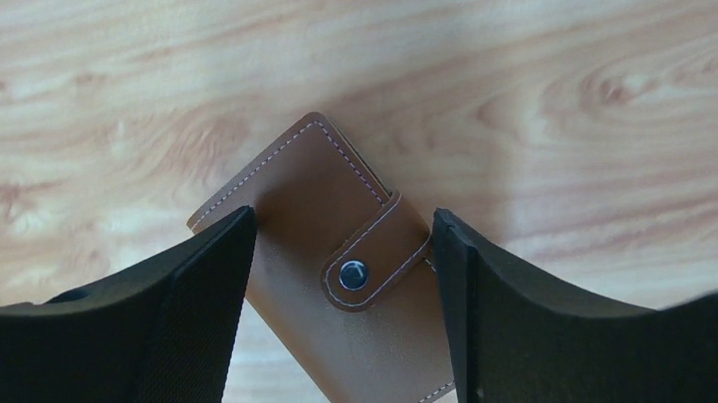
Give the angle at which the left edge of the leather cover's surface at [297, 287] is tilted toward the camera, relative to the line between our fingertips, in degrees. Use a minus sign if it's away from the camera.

-5

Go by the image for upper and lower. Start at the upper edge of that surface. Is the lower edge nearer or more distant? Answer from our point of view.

More distant.

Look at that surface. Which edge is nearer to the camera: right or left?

The right edge.

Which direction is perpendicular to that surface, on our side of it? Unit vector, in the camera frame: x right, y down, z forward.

x=-0.09, y=0.17, z=-0.98

